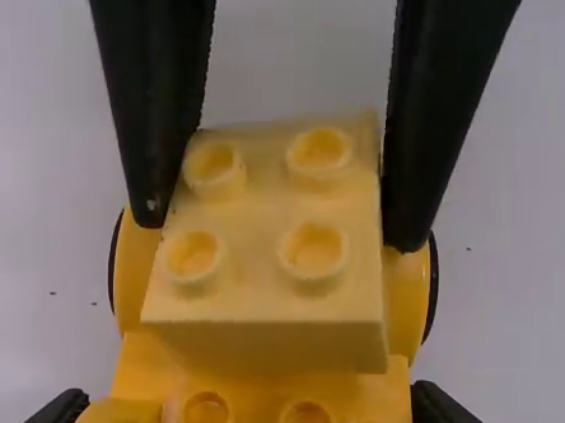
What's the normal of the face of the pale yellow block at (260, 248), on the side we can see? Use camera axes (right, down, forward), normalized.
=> [-0.08, -0.50, -0.86]
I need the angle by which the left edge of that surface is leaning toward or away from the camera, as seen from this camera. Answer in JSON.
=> {"direction": "away", "degrees": 7}
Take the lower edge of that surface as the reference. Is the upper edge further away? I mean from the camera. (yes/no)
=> yes
